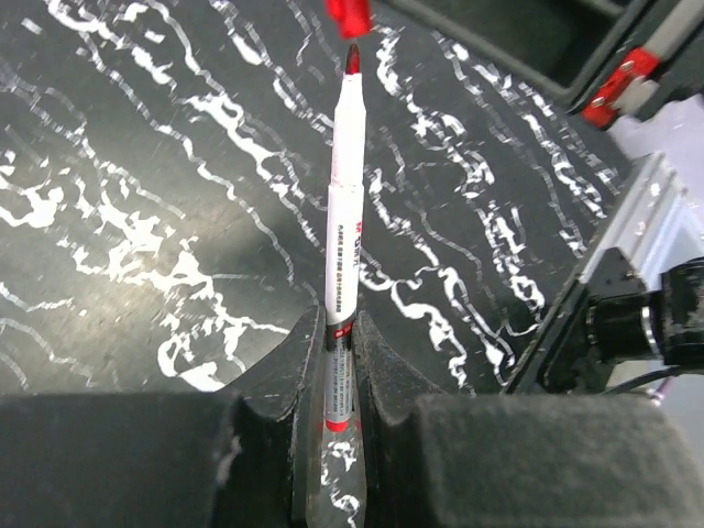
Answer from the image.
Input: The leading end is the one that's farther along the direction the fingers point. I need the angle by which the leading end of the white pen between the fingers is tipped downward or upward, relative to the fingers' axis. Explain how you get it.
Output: Ends: upper 352,44; lower 336,431
Axis, lower to upper (right, down, forward): (0.05, -0.90, -0.43)
Fingers: (0.00, -0.76, 0.65)
Result: up by 66°
